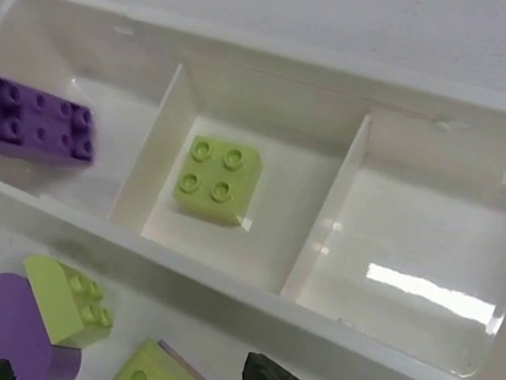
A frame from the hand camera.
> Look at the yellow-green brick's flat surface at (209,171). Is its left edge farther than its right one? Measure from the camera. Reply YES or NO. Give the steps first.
Normal (right, down, forward): [-0.17, -0.32, -0.93]
Result: YES
